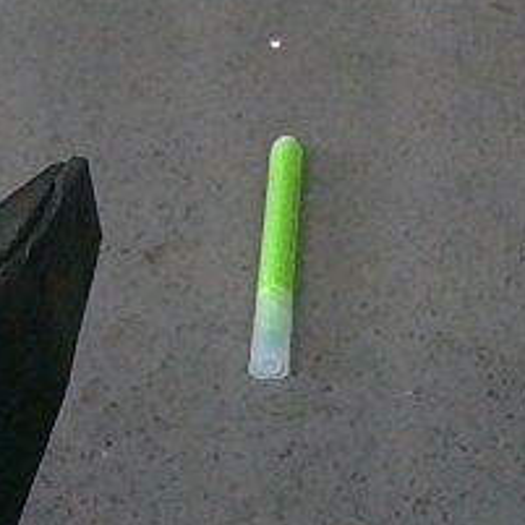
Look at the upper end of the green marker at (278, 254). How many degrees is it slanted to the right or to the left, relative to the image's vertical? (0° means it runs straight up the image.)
To the right by 4 degrees.
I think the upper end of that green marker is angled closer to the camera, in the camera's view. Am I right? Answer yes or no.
No.
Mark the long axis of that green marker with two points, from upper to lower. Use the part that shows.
(287, 136) and (269, 377)
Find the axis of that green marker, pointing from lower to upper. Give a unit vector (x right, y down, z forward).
[0.06, -0.76, 0.65]
